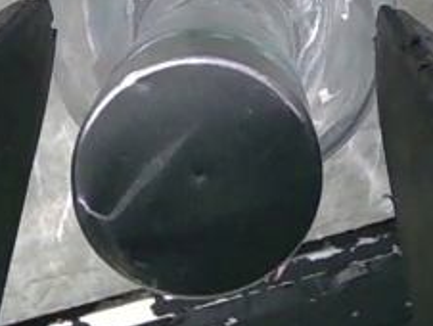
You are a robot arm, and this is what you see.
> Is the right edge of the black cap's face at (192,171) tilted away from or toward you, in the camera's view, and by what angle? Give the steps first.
Normal (right, down, forward): (-0.02, 0.31, -0.95)
Result: toward by 3 degrees
